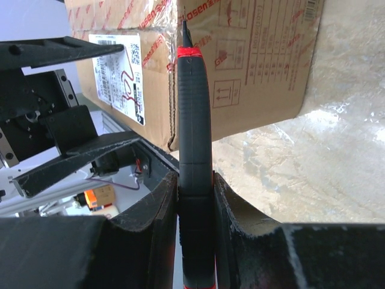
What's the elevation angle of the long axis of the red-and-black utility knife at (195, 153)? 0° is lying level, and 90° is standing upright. 16 degrees
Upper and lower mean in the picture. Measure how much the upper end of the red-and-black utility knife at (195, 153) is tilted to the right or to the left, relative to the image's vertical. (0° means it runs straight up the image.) 2 degrees left
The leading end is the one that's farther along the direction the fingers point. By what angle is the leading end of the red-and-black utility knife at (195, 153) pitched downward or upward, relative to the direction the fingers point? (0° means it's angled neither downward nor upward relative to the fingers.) 35 degrees up
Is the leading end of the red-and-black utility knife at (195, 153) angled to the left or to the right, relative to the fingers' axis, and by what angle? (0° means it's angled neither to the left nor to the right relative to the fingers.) 2 degrees left
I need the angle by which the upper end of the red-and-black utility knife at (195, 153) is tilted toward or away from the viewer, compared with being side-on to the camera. 5 degrees away
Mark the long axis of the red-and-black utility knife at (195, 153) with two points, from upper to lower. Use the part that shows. (191, 20) and (198, 288)
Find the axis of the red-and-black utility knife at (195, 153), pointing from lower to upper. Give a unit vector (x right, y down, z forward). (-0.03, -0.99, 0.10)
